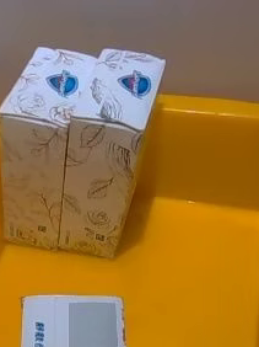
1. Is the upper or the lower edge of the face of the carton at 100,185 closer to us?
Upper.
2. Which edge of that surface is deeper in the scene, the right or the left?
Left.
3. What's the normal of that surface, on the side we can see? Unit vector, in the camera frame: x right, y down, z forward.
(-0.17, 0.64, -0.75)
